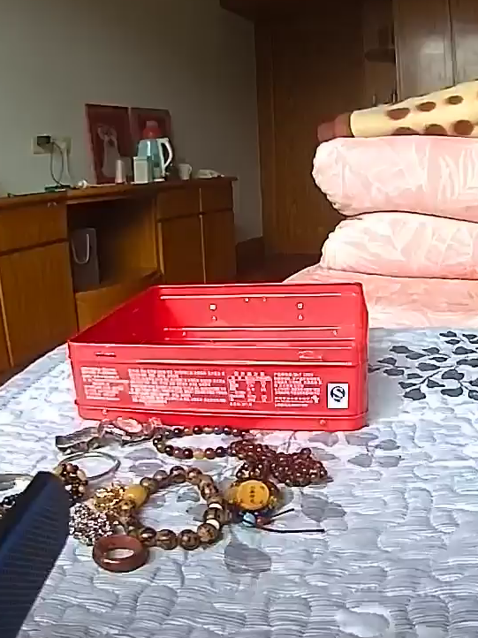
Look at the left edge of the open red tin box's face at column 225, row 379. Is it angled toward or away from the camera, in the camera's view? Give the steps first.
Normal (right, down, forward): x=-0.20, y=0.26, z=-0.95
Result: Away from the camera.

